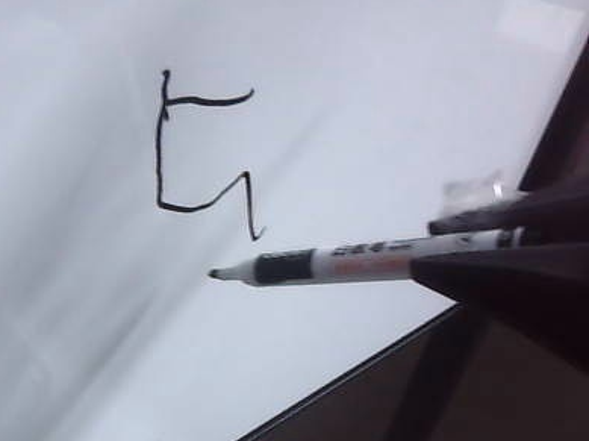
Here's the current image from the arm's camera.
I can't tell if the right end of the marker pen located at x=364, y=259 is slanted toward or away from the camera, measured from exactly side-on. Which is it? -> toward the camera
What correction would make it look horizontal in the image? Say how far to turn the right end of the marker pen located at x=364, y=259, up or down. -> turn it down by 8 degrees
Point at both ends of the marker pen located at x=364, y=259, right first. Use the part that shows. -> x=545, y=234 and x=210, y=279
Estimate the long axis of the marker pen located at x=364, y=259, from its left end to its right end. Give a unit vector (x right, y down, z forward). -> x=0.83, y=-0.15, z=-0.54
